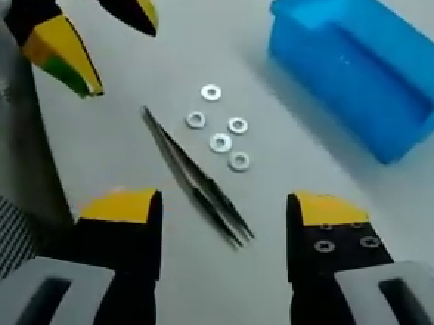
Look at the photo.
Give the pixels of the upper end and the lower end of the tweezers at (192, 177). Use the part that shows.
(141, 109) and (247, 241)
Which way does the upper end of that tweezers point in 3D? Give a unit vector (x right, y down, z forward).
(-0.61, -0.72, 0.33)
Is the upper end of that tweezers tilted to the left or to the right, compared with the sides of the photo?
Left
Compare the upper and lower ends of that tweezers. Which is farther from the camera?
The upper end
